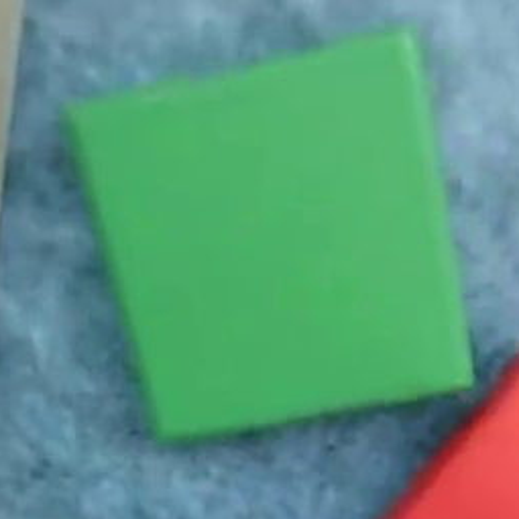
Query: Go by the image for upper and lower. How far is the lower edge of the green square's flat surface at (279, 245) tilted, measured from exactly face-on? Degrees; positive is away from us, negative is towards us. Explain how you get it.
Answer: Normal (right, down, forward): x=-0.08, y=0.07, z=-0.99
Result: 3
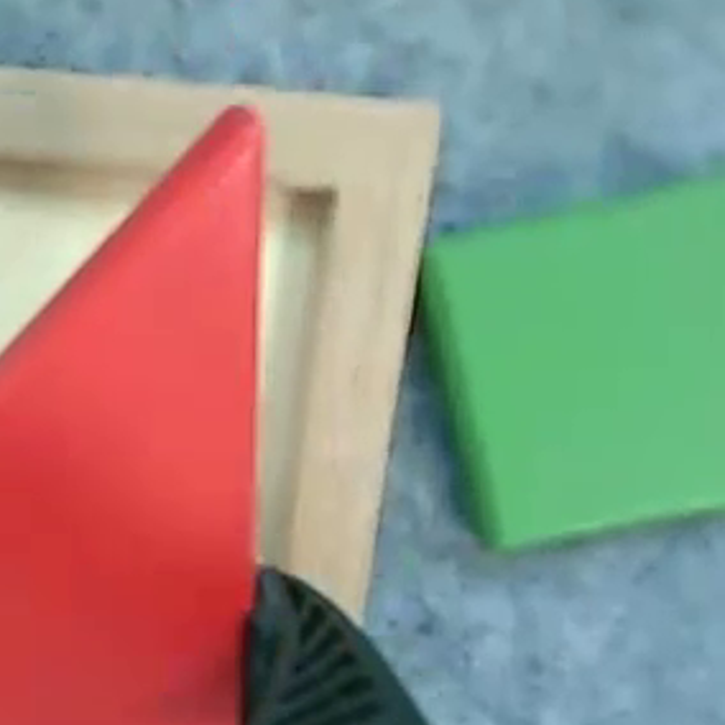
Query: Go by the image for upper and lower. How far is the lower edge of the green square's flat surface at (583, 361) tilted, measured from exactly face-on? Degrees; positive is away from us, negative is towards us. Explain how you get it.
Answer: Normal (right, down, forward): x=0.11, y=0.04, z=-0.99
Result: 2
